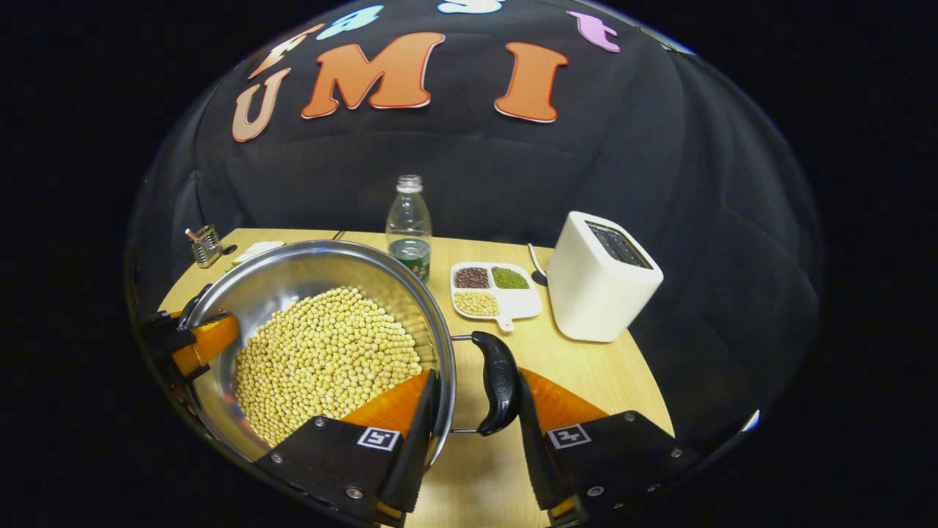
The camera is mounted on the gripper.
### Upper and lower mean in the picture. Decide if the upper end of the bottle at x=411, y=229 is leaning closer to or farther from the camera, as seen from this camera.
closer

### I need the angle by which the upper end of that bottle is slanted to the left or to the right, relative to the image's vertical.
left by 7 deg

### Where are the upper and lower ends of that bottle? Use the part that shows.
x=405, y=175 and x=419, y=283

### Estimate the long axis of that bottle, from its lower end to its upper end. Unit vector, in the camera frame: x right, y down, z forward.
x=-0.05, y=-0.93, z=-0.37

